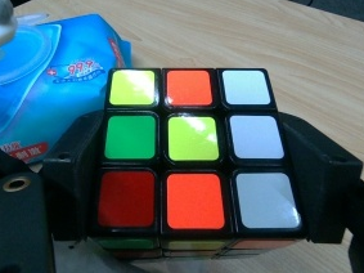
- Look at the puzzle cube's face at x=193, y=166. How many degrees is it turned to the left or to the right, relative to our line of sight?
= To the right by 5 degrees
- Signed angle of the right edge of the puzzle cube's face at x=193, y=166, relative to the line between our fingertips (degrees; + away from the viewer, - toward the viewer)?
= -2
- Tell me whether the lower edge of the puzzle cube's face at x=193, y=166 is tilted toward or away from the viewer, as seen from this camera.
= Toward the viewer
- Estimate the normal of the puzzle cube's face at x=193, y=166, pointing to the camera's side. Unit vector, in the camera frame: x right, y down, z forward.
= [0.04, -0.48, -0.88]
